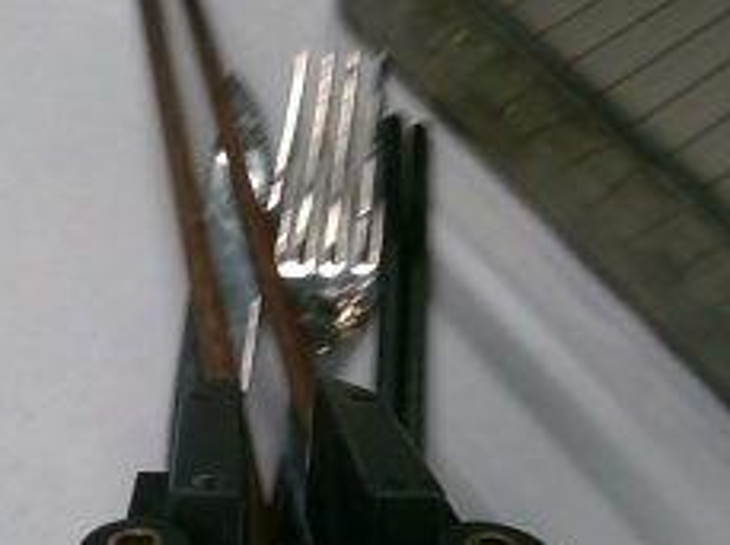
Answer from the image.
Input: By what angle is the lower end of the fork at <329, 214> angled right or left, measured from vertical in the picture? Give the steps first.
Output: Ends: lower <328, 361>; upper <330, 52>
Result: 0 degrees
